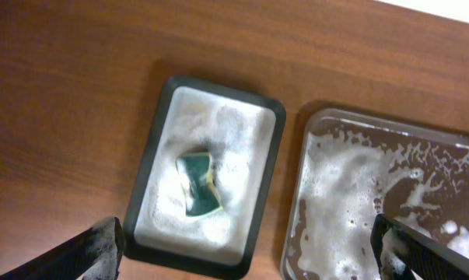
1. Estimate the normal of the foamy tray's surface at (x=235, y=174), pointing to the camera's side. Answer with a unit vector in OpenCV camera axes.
(0.03, -0.08, -1.00)
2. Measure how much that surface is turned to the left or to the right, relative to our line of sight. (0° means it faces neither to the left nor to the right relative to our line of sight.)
2 deg to the right
